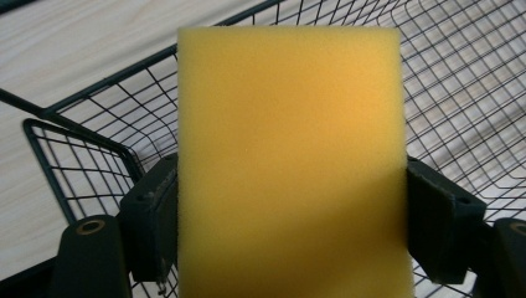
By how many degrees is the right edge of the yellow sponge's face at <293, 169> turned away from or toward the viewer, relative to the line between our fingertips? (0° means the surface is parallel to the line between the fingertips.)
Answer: away from the viewer by 3°
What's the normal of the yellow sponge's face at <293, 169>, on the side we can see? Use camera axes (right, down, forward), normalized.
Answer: x=0.05, y=-0.01, z=-1.00
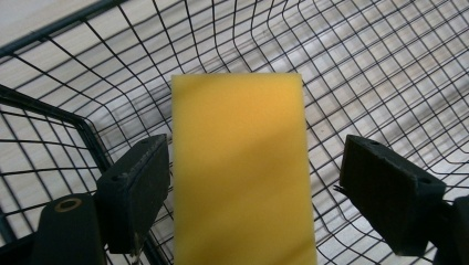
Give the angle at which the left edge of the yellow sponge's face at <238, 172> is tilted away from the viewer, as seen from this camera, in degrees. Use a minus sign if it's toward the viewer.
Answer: -5
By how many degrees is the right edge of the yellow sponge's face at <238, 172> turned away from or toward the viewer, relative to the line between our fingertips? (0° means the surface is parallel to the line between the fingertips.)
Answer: away from the viewer by 4°
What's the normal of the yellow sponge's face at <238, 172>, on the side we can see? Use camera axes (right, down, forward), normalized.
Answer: x=0.07, y=-0.14, z=-0.99
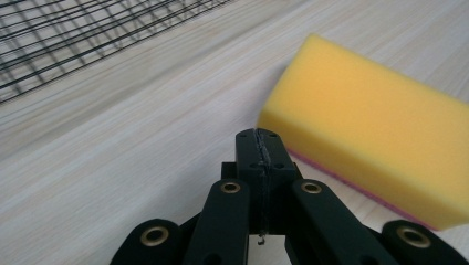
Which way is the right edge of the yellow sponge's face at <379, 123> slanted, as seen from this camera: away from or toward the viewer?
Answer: away from the viewer
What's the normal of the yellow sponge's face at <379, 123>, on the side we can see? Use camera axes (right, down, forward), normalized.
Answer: x=0.11, y=-0.46, z=-0.88
